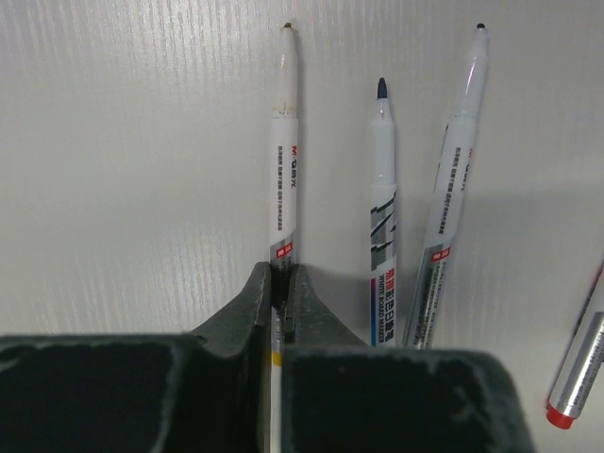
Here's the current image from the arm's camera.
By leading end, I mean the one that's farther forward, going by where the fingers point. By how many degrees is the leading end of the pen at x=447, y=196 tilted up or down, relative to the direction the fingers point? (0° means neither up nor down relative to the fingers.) Up by 53 degrees.
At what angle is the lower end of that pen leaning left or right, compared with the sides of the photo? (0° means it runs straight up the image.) Left by 12 degrees.
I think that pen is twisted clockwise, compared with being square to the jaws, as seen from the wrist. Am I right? Yep.
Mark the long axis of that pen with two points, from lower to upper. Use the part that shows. x=415, y=348 and x=482, y=24
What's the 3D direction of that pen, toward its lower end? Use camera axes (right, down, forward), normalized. (-0.12, 0.97, 0.22)
